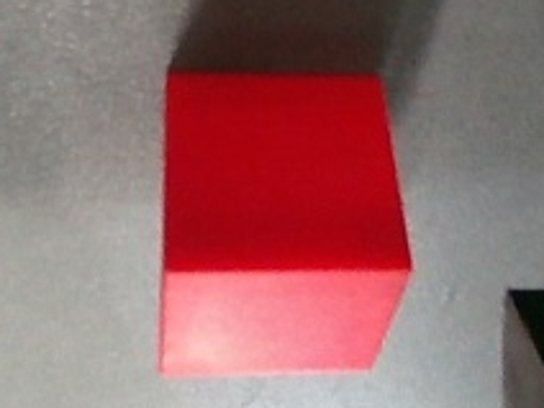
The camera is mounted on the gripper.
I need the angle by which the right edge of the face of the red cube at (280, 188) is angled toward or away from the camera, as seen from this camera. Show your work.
Normal (right, down, forward): (0.12, -0.48, -0.87)
Result: 8° away

